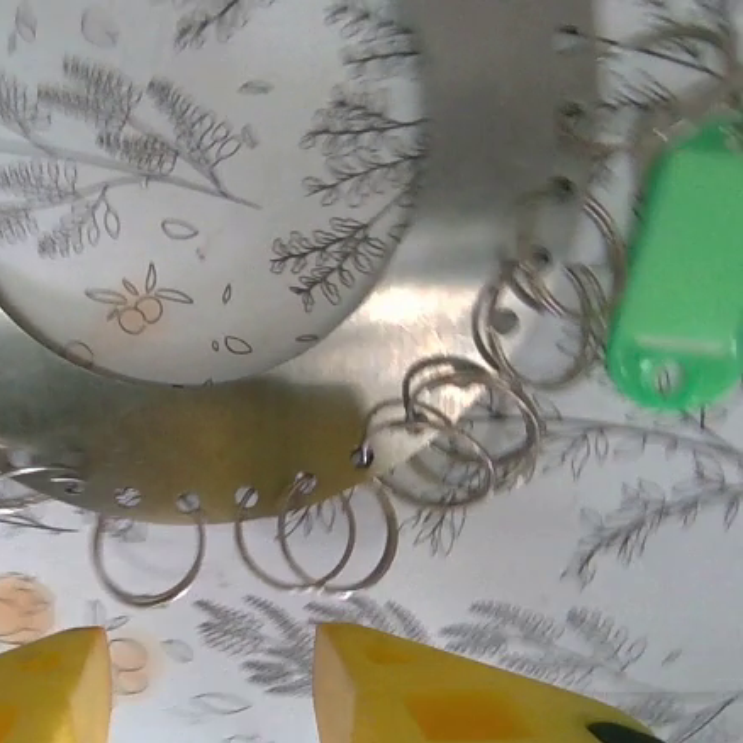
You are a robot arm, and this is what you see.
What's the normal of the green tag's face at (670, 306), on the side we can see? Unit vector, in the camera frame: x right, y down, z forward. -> [0.07, 0.17, -0.98]
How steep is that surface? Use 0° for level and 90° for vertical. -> 4 degrees
